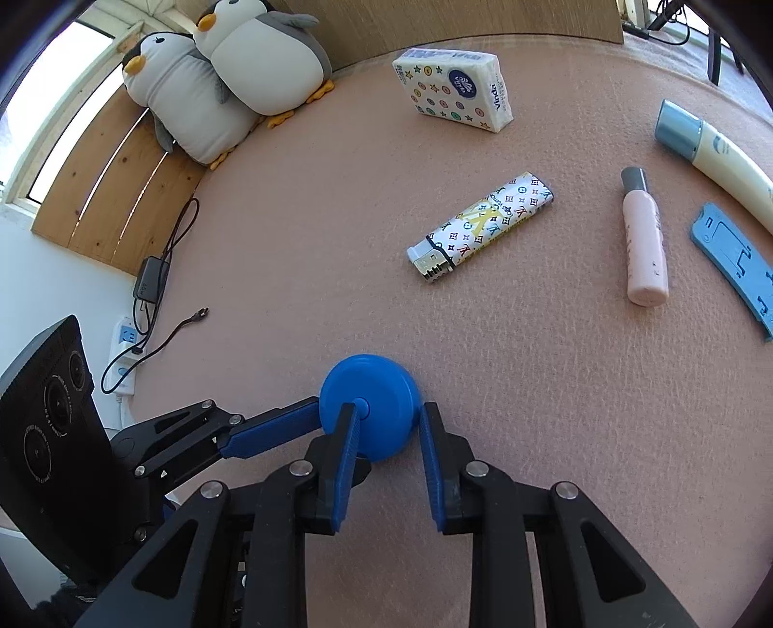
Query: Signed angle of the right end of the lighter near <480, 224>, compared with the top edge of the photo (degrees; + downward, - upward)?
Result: -35
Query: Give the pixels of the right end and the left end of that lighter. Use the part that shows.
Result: <544, 181> and <416, 270>
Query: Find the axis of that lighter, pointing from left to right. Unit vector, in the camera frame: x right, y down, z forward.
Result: x=0.78, y=-0.57, z=-0.25
